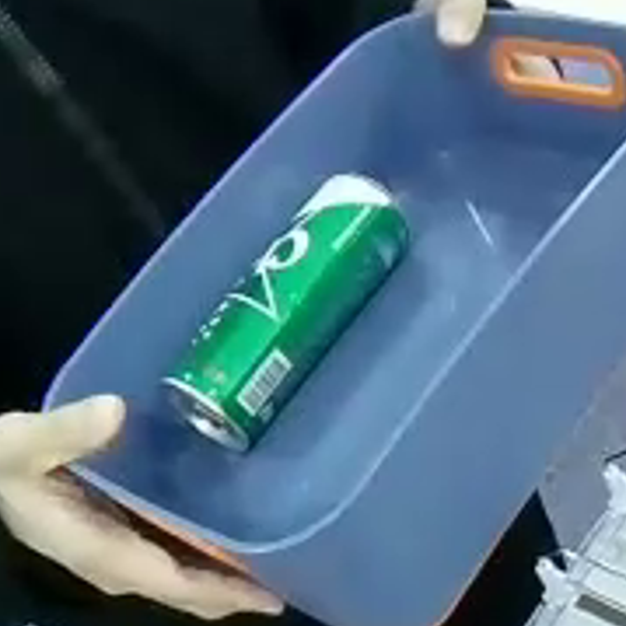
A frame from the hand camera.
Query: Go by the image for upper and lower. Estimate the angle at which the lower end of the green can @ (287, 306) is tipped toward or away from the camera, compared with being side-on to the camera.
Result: 18 deg toward
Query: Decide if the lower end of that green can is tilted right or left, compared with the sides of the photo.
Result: Left
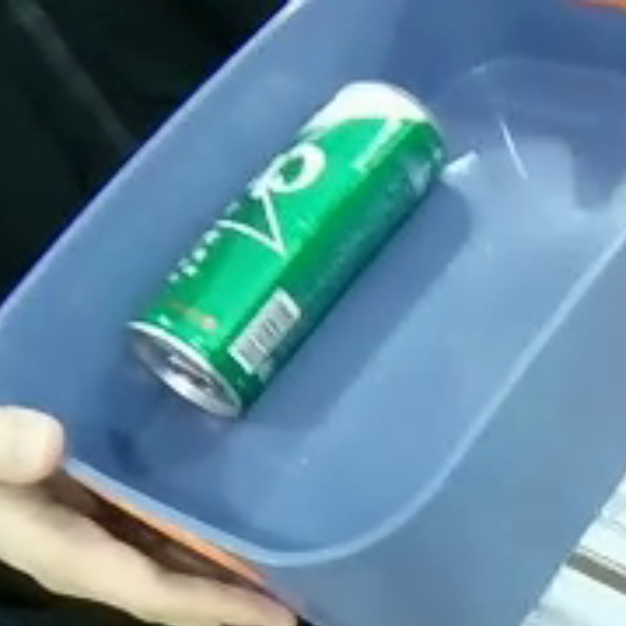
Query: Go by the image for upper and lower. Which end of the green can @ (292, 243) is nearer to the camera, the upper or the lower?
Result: Lower
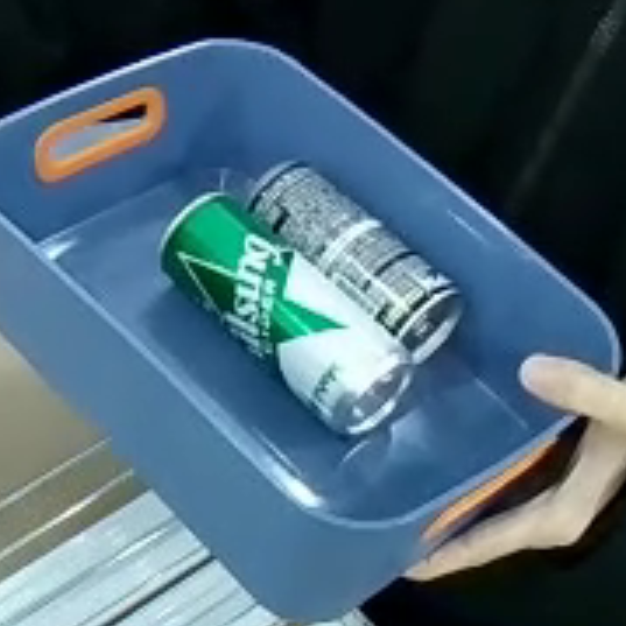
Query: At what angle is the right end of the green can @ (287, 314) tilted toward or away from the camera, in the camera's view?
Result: 26 deg toward
